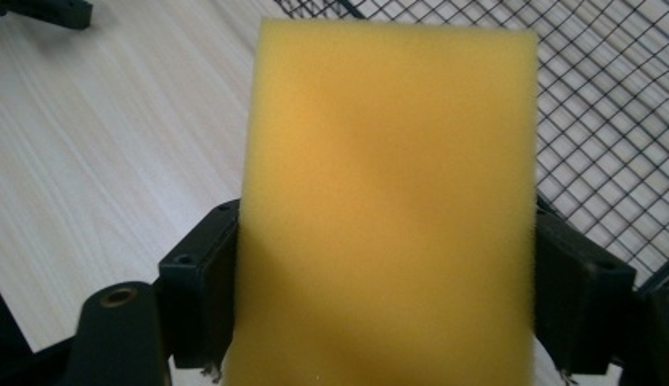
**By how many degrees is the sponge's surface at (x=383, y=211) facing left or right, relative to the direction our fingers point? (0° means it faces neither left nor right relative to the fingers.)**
Left by 2 deg

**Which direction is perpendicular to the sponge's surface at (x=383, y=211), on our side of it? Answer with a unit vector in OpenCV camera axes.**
x=-0.05, y=-0.04, z=-1.00

